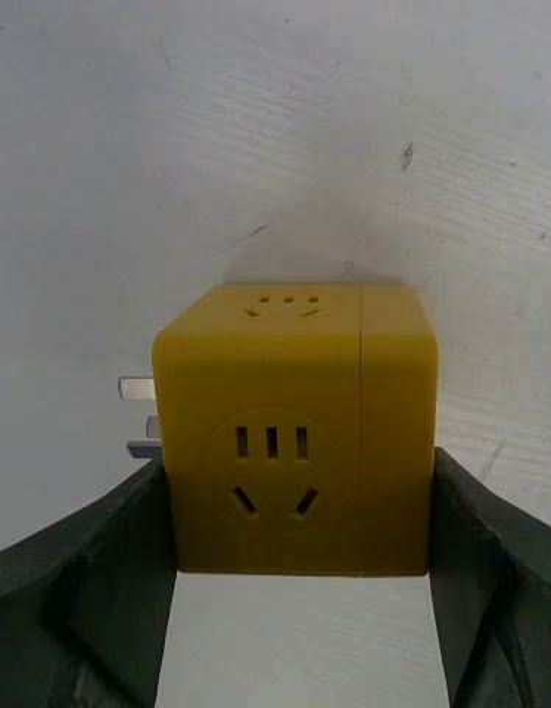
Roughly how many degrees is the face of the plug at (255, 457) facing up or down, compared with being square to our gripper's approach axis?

Up by 31°

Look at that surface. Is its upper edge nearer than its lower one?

Yes

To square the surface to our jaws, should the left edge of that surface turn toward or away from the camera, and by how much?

Turn it toward the camera by 2°

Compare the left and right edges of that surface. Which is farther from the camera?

Left

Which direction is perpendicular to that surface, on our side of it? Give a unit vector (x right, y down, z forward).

[-0.13, 0.29, -0.95]

